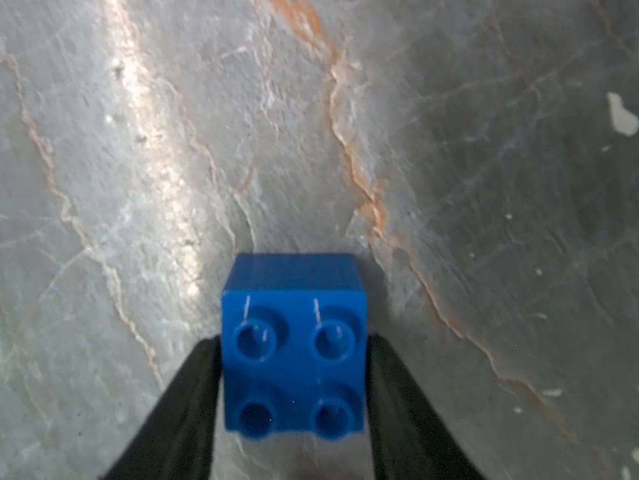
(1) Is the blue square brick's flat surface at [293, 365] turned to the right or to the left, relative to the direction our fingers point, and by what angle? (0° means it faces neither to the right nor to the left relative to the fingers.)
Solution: Left by 1 degree
